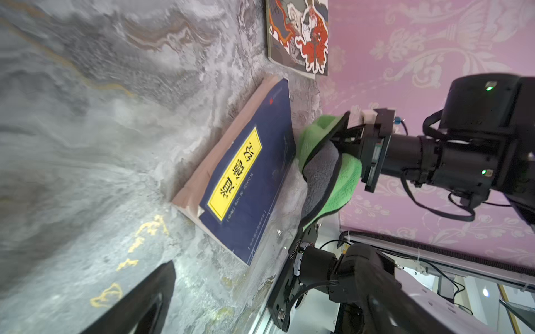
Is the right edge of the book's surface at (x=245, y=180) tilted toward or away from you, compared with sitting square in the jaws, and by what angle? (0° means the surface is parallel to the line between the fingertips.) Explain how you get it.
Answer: Normal (right, down, forward): (0.83, 0.10, -0.55)
Line between the fingertips: (1.00, 0.00, 0.01)
Result: Away by 55°
